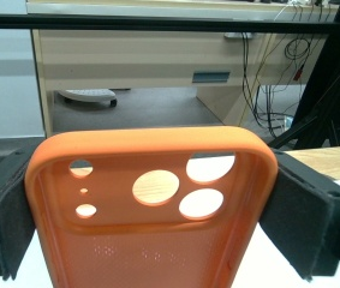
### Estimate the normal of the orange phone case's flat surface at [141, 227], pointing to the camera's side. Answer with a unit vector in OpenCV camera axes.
[0.20, 0.48, -0.85]

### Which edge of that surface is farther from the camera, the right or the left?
The right edge

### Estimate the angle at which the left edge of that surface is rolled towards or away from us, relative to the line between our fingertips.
Towards us by 2 deg

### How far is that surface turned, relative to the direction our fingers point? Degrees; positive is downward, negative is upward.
11

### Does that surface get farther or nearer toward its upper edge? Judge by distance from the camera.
Nearer

